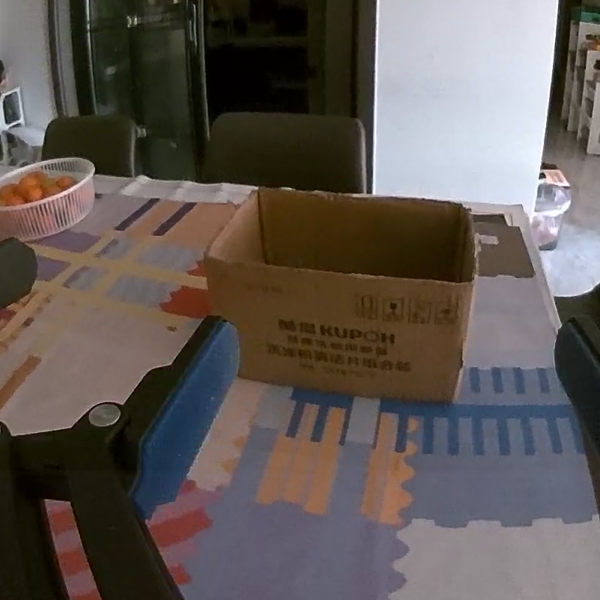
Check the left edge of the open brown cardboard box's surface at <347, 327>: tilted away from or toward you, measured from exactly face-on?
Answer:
Away
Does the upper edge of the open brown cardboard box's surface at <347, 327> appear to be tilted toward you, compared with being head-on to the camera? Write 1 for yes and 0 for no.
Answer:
1
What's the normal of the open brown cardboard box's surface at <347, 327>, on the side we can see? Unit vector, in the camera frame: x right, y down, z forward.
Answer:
(-0.28, 0.62, -0.74)
